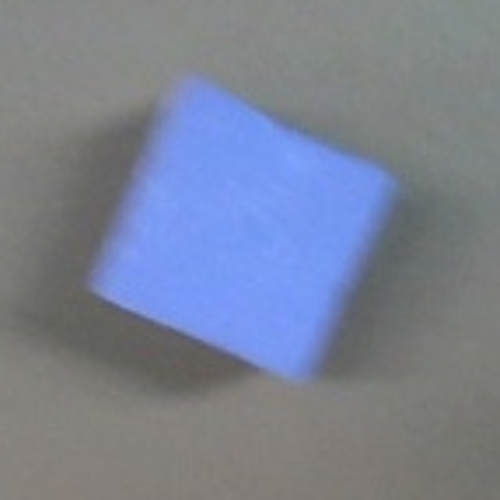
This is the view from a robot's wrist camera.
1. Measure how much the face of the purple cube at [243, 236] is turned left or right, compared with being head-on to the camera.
Right by 7 degrees
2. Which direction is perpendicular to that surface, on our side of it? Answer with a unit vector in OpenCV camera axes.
[0.12, 0.01, -0.99]
